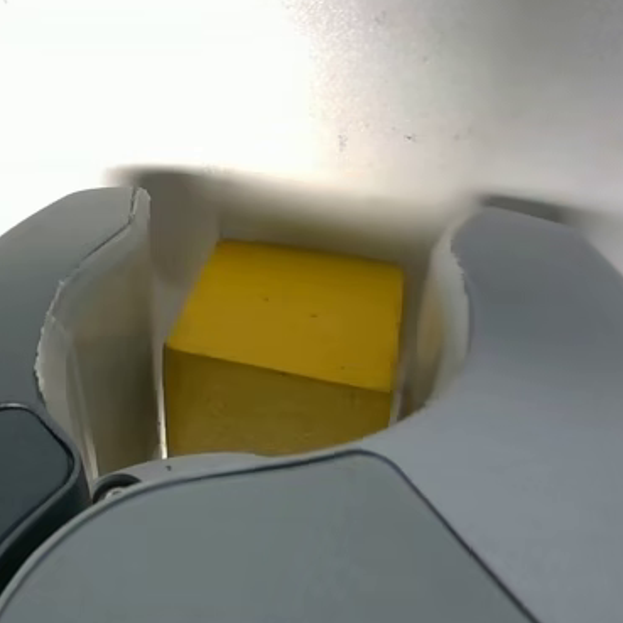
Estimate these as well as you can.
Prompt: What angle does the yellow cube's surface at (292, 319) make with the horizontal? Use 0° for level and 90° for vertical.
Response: 89°

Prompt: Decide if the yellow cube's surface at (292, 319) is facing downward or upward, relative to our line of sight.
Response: upward

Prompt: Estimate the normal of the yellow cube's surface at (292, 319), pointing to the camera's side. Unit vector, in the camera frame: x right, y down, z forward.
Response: (0.09, -0.81, -0.58)

